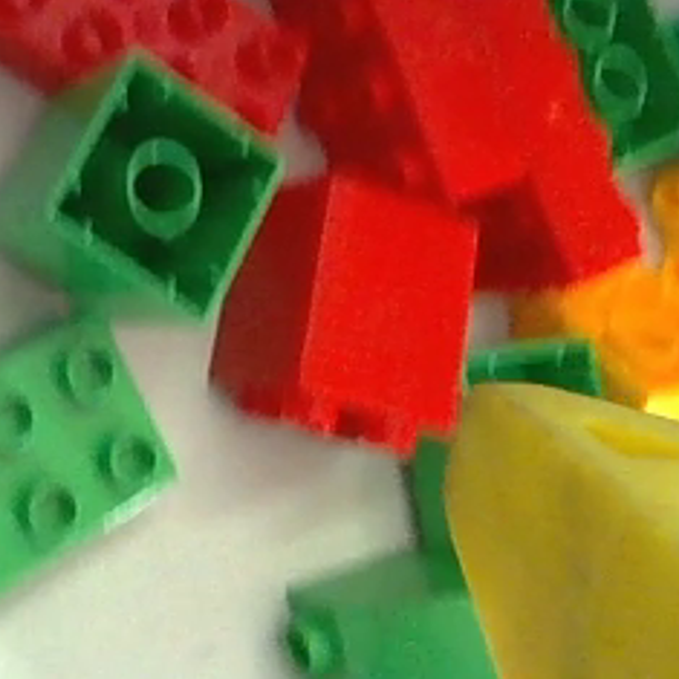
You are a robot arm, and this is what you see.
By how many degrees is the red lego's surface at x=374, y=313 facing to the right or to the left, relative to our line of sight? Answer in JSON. {"direction": "right", "degrees": 35}
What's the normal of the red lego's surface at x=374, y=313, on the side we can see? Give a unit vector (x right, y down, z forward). [0.55, 0.00, -0.84]
